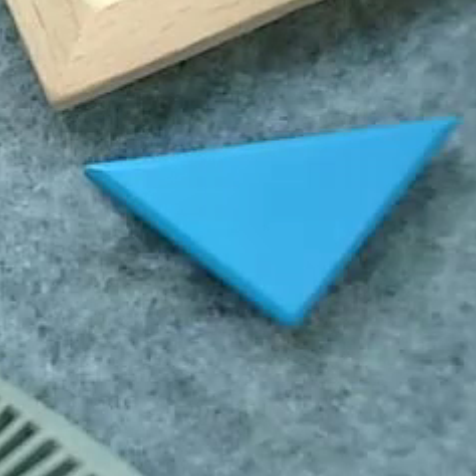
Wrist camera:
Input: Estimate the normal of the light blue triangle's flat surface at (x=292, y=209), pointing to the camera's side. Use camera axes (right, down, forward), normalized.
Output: (0.09, -0.06, -0.99)
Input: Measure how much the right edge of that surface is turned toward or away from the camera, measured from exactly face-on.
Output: away from the camera by 8 degrees
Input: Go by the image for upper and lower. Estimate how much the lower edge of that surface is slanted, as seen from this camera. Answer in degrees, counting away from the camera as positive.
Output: -5
